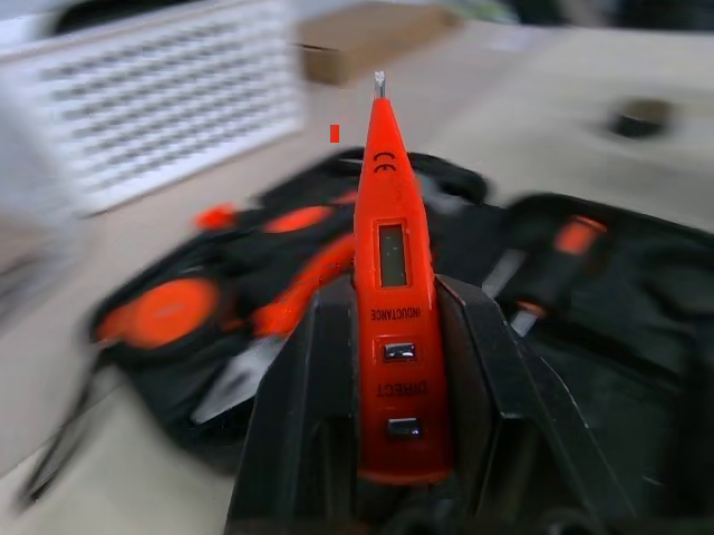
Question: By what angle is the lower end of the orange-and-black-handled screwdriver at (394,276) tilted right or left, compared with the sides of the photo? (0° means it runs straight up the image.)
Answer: 4° right.

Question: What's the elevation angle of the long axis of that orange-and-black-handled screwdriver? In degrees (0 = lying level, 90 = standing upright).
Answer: 18°.

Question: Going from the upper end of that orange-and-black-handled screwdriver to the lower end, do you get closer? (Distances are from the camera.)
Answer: Yep.

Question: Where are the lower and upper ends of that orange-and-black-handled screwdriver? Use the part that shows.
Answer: (410,484) and (378,72)

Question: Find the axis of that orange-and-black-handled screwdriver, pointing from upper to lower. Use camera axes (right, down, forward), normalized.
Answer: x=0.02, y=0.85, z=-0.52

